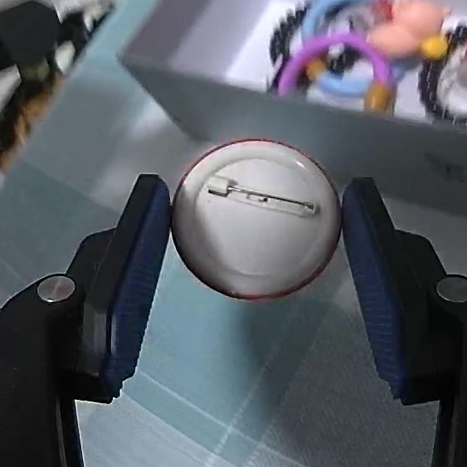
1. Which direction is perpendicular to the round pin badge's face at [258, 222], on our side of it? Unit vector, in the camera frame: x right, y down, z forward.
x=-0.09, y=-0.19, z=-0.98
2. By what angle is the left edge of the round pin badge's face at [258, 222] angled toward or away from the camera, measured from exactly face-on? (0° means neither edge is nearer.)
3 degrees away
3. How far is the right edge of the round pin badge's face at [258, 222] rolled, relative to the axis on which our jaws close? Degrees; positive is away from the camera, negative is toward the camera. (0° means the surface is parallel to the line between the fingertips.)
-3
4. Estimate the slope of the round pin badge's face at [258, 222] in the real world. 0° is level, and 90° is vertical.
24 degrees
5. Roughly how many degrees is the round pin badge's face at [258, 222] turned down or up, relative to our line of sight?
12 degrees up
